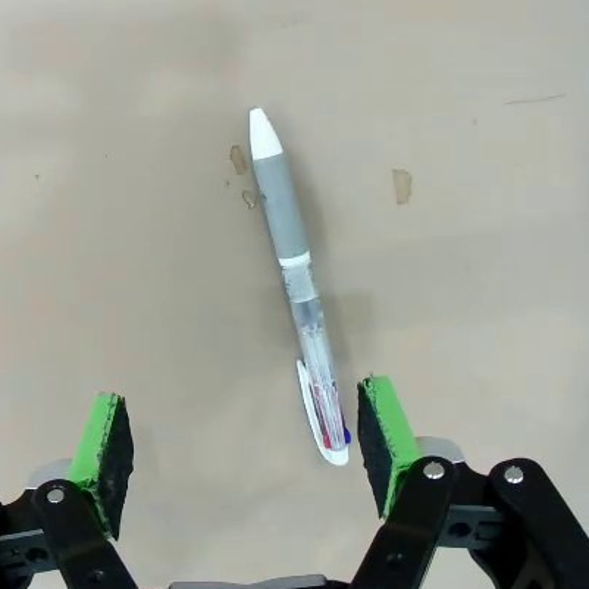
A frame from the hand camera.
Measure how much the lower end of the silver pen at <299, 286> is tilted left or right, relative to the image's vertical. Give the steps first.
Ends: lower <336, 465>; upper <257, 108>
Result: Right by 12 degrees
